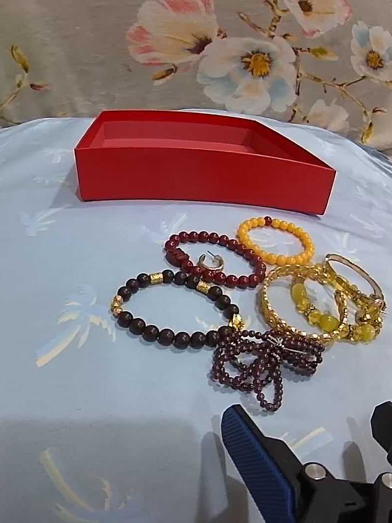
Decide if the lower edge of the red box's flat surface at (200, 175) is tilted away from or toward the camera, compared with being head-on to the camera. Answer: Away.
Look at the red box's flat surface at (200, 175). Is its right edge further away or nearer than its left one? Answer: Further away.
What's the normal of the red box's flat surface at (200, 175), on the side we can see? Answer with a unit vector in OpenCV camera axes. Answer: x=0.13, y=0.63, z=-0.77
